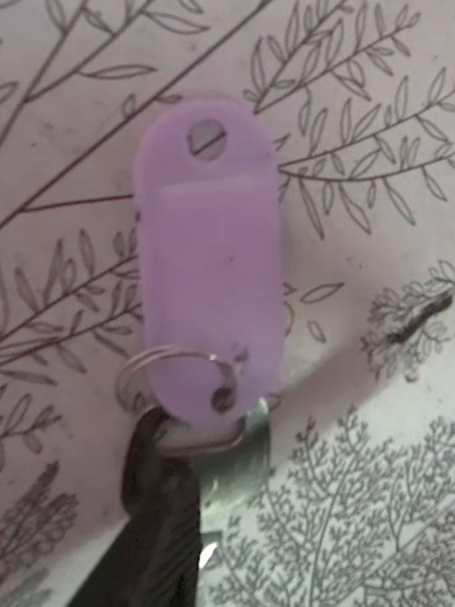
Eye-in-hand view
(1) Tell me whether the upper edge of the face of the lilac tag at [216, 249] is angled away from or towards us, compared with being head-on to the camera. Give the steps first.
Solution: Normal (right, down, forward): [0.21, 0.36, -0.91]
Result: towards us
